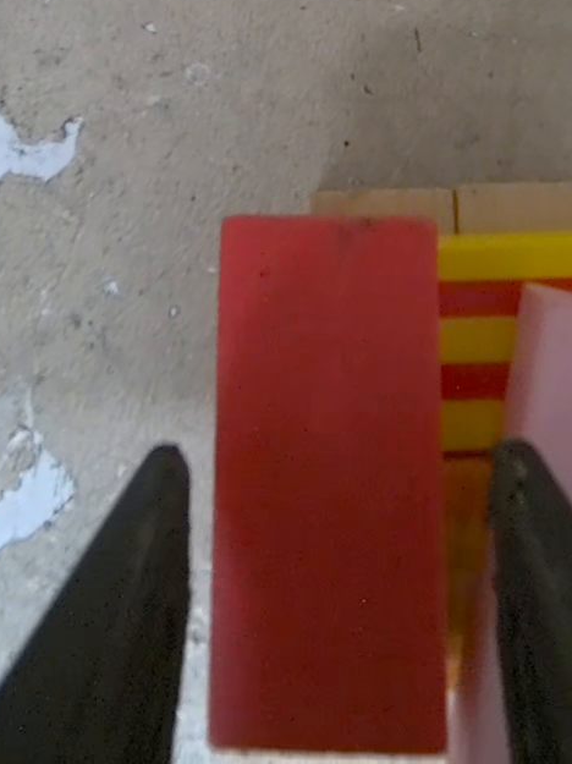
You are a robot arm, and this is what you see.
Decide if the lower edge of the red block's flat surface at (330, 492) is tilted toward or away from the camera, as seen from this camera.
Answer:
away from the camera
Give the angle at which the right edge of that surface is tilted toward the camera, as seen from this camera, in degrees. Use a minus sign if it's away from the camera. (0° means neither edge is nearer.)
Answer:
3
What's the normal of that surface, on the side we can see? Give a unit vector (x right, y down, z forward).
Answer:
[-0.10, 0.20, -0.97]
